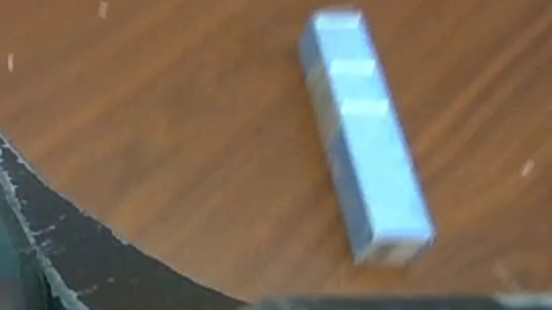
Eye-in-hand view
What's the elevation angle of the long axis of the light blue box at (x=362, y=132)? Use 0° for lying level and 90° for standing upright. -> 1 degree
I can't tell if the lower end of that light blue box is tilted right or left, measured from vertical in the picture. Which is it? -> right
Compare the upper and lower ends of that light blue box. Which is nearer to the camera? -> the lower end
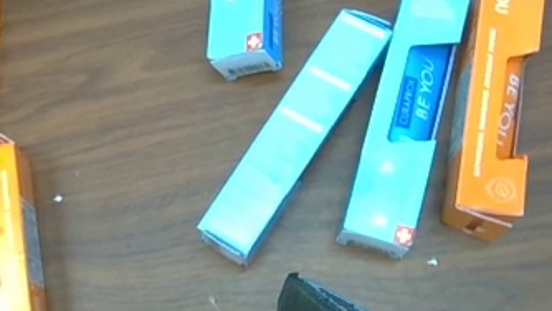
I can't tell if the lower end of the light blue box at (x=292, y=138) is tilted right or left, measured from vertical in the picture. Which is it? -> left
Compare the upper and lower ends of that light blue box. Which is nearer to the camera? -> the lower end
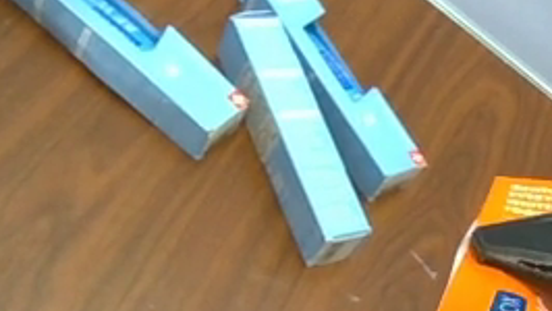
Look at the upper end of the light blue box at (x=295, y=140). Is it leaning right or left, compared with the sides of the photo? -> left
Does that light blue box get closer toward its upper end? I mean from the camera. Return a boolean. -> false
